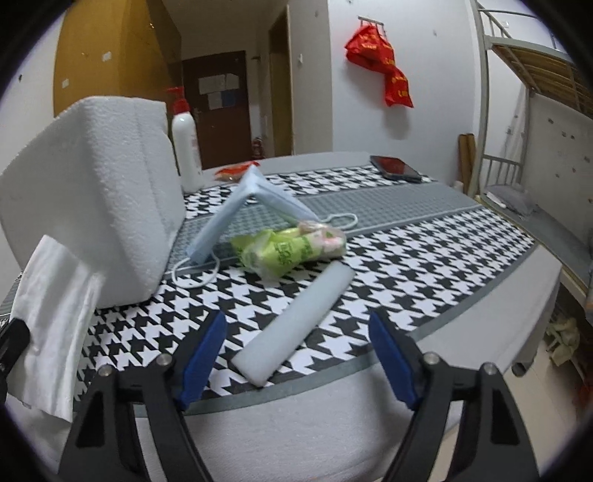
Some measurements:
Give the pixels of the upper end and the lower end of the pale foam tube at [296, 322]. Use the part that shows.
[345, 264] and [244, 377]
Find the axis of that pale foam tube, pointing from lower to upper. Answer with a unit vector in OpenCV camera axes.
(0.59, -0.47, 0.66)
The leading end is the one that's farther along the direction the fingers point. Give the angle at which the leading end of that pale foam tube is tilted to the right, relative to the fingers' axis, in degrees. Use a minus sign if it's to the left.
38
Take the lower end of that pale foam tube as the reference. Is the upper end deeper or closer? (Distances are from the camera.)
Deeper.
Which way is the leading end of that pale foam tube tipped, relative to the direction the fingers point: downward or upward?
Up.
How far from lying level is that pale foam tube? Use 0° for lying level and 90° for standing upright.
0°.
